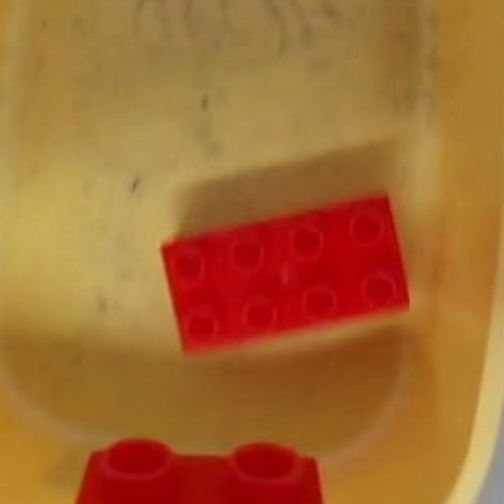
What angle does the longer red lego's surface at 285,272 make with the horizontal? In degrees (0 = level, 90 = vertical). 2 deg
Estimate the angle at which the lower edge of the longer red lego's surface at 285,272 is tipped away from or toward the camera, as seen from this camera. 3 deg away
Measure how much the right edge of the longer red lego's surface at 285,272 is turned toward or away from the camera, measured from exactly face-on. 4 deg toward
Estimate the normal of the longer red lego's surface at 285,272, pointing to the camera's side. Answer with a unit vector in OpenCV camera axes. (-0.11, 0.02, -0.99)
